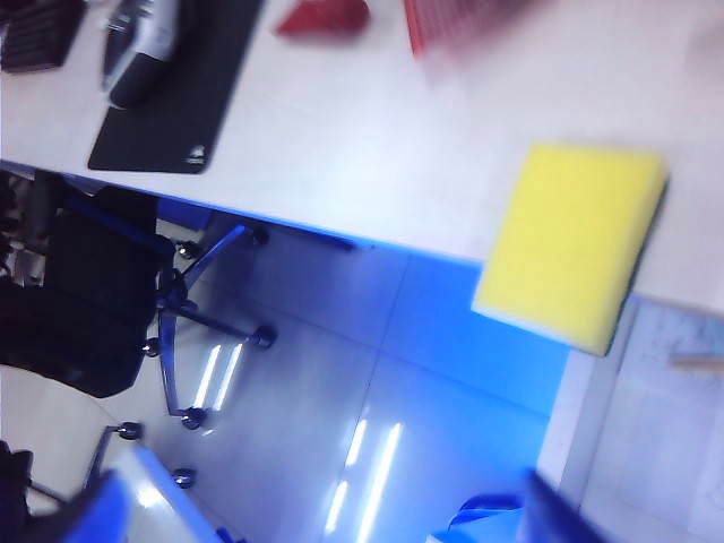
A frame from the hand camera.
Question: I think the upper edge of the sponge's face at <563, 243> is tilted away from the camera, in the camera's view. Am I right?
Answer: Yes.

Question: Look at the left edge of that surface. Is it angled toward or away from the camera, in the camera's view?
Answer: Away.

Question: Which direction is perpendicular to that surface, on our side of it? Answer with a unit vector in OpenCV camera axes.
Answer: x=-0.60, y=-0.27, z=-0.75

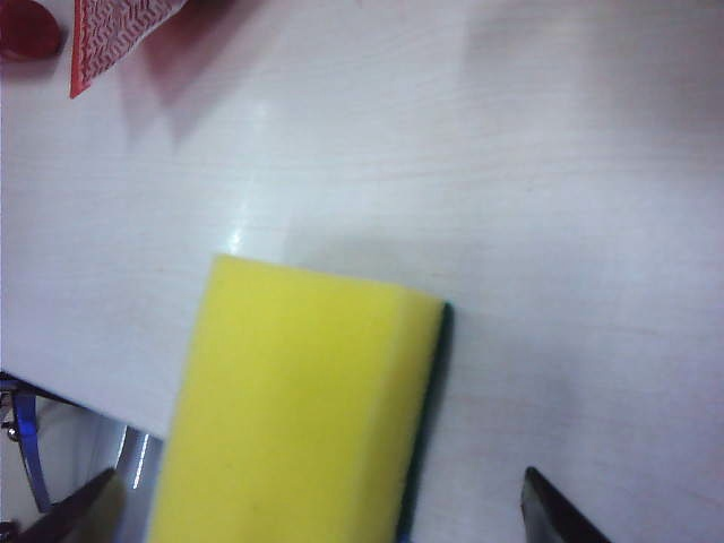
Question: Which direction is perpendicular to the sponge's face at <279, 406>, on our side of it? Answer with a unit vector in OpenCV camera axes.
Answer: x=-0.53, y=-0.17, z=-0.83

